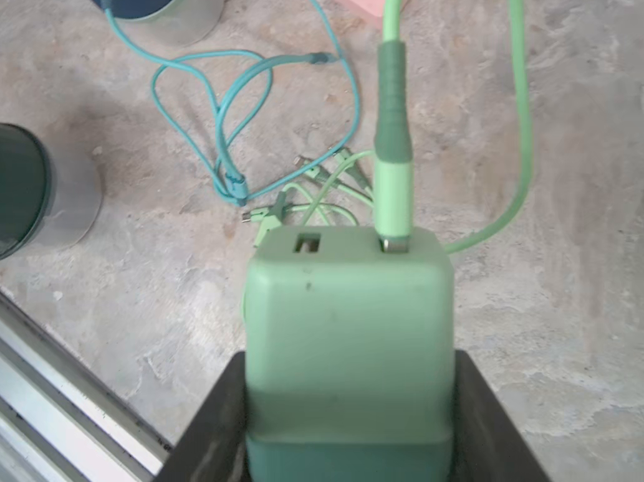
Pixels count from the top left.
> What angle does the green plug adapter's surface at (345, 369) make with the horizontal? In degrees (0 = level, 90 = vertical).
13 degrees.
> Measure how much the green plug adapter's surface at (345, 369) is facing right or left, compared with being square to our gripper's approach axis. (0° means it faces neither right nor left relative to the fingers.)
1 degree left.
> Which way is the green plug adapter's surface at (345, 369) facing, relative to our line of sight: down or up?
Down.
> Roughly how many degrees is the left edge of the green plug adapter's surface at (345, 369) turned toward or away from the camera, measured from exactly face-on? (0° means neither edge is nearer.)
1 degree away from the camera.
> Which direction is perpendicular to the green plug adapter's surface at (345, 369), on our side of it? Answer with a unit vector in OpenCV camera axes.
x=-0.07, y=0.18, z=-0.98
